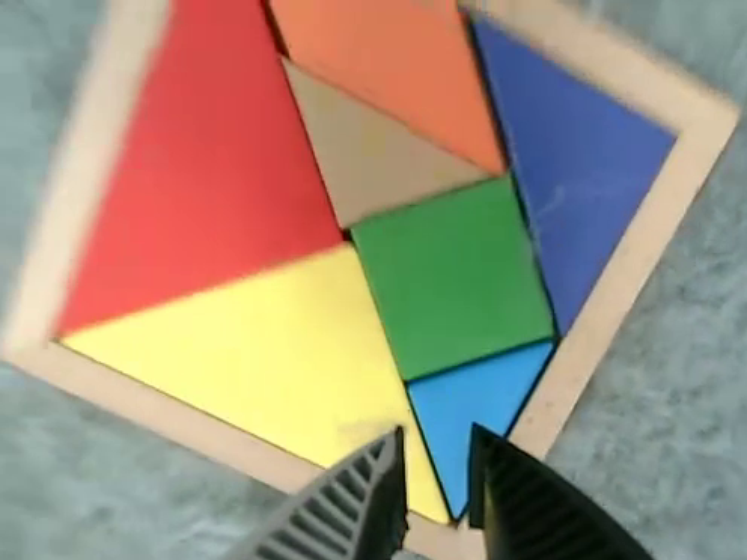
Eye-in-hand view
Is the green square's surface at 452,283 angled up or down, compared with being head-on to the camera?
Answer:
Down
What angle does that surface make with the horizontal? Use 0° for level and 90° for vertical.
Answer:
3 degrees
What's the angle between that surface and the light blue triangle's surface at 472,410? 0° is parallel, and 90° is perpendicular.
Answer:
3 degrees
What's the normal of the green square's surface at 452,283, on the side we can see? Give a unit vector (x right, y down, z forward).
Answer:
[-0.13, 0.15, -0.98]
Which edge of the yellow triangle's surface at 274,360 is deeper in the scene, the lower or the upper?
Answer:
The lower edge
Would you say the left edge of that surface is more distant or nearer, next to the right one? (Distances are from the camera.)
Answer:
More distant
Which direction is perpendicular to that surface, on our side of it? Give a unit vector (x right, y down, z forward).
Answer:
[-0.17, 0.21, -0.96]
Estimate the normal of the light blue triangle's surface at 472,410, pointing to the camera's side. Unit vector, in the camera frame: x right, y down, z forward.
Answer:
[-0.11, 0.19, -0.98]
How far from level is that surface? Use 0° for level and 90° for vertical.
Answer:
2 degrees
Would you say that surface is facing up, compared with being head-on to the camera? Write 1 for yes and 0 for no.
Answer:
0
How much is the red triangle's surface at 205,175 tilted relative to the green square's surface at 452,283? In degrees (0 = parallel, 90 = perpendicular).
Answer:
2 degrees
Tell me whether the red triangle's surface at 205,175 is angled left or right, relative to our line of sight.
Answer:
Left
